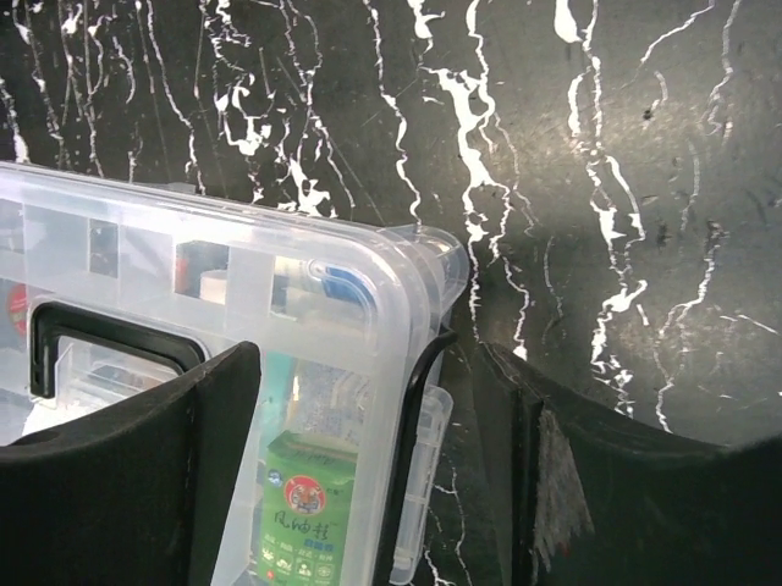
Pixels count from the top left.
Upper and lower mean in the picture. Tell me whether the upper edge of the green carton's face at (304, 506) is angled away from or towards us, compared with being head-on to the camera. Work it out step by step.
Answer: Normal (right, down, forward): x=-0.27, y=0.17, z=-0.95
Result: towards
